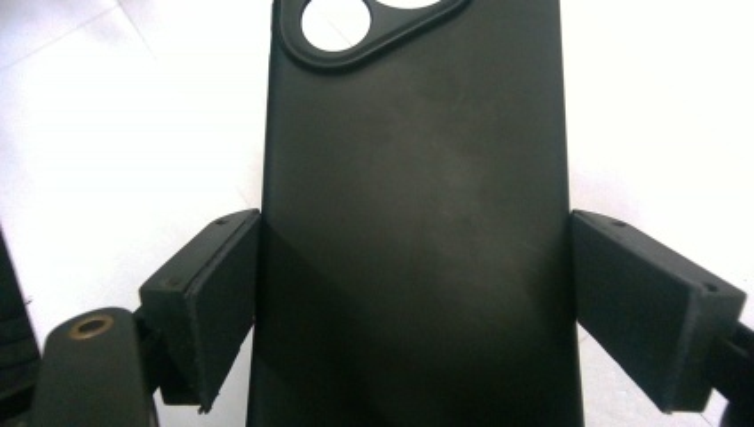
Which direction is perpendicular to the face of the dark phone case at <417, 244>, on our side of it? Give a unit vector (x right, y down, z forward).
(-0.01, -0.09, -1.00)
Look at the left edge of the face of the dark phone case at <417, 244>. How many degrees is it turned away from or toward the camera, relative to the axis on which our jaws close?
1 deg away
